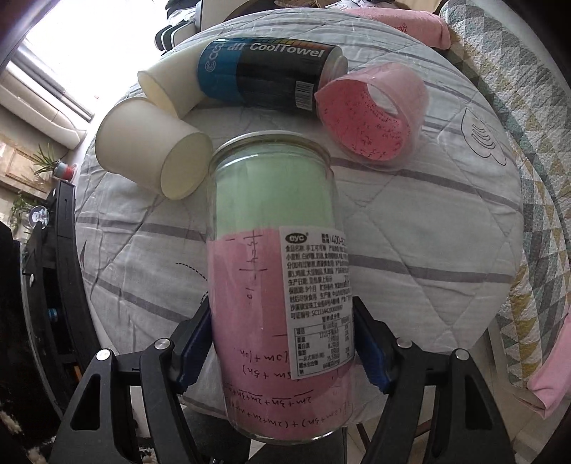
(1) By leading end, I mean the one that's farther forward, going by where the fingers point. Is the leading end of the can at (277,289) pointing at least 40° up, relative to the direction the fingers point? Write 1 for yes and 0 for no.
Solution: 1
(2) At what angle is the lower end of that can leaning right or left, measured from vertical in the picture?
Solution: 3° right
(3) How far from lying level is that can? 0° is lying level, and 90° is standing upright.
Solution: 2°
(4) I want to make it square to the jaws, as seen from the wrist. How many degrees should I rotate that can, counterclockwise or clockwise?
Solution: turn it 3° clockwise
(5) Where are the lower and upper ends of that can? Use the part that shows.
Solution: (286,444) and (271,131)
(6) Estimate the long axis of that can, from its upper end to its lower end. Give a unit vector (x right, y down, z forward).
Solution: [0.06, 0.96, -0.27]
